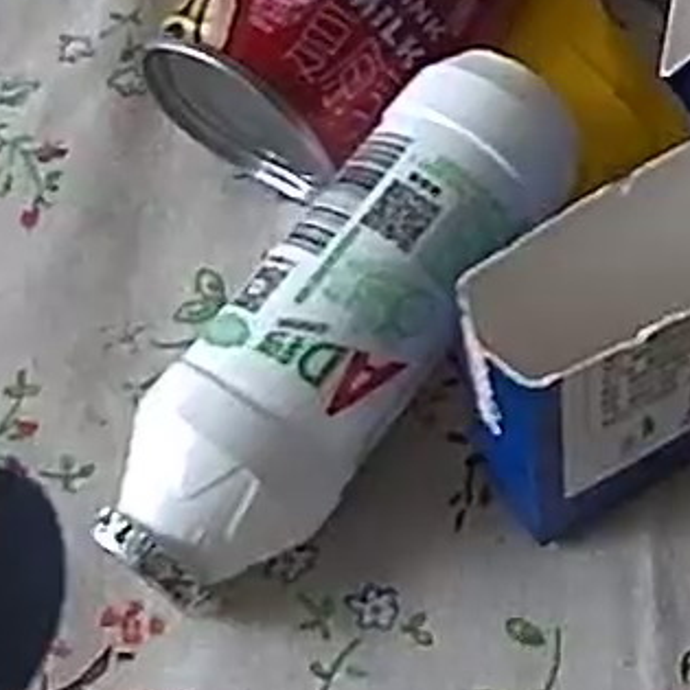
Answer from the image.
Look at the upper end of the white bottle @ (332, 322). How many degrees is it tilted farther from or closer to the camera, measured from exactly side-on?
13 degrees farther
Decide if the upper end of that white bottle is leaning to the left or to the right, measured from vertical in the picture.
right
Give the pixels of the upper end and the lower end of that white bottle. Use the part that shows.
(526, 67) and (142, 578)
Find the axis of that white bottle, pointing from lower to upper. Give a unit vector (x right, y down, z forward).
x=0.58, y=-0.78, z=0.21
